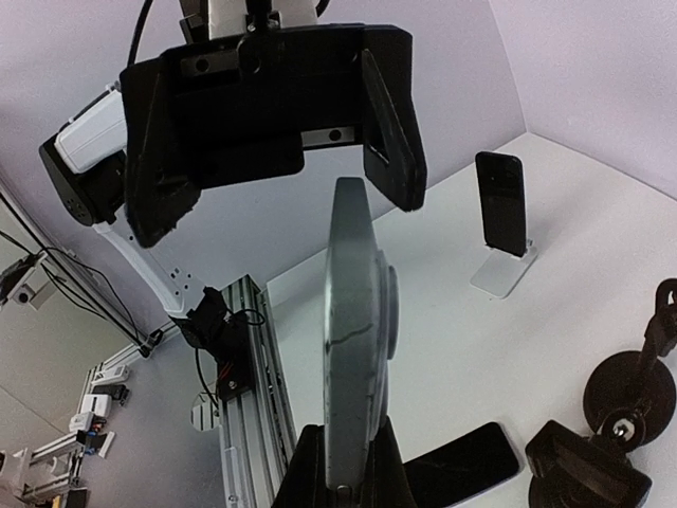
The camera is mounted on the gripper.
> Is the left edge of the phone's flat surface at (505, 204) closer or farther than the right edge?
Farther.
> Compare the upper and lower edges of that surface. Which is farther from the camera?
The lower edge.
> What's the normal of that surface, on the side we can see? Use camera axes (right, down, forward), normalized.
x=-0.74, y=0.53, z=-0.41
